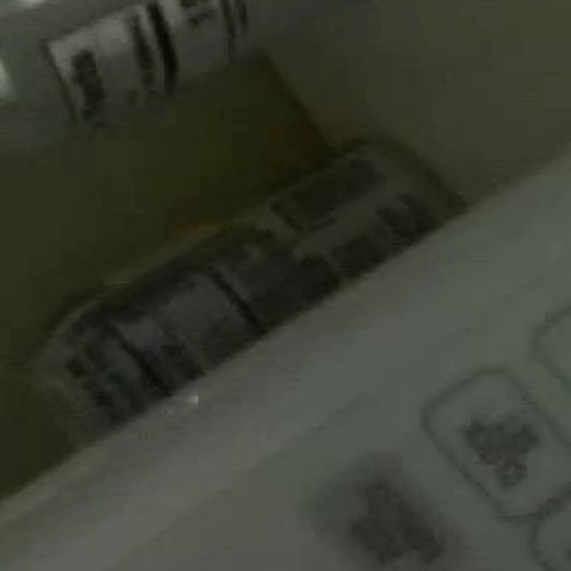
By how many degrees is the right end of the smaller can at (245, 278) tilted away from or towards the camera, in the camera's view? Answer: away by 7°
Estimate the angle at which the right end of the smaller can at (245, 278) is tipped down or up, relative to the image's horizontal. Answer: up by 32°
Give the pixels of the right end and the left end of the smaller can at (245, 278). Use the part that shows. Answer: (428, 165) and (40, 405)
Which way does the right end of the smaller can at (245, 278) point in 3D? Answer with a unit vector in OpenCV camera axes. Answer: x=0.80, y=-0.58, z=0.14
